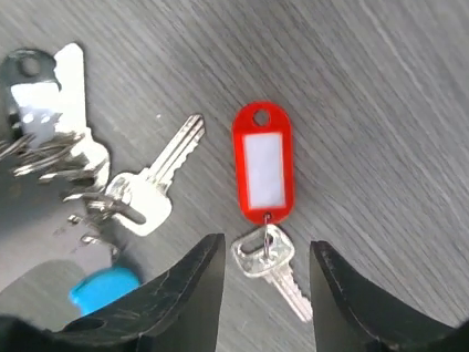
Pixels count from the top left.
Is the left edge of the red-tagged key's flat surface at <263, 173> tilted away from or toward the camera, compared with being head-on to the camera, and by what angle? toward the camera by 3°
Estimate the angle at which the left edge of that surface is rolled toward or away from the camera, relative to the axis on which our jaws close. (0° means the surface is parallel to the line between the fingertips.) toward the camera by 4°
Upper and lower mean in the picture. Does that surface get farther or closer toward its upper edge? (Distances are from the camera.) closer
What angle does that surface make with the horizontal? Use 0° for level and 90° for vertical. 1°
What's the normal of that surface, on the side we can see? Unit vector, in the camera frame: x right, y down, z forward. [-0.01, 0.33, -0.94]
